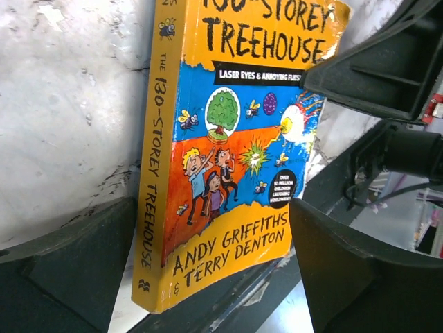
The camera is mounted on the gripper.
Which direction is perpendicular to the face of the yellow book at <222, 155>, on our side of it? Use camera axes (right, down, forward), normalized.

[0.68, 0.23, -0.70]

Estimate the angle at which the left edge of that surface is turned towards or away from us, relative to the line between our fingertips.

43° towards.

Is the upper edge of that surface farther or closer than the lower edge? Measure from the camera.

Closer.

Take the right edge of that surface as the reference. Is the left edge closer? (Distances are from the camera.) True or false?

True.

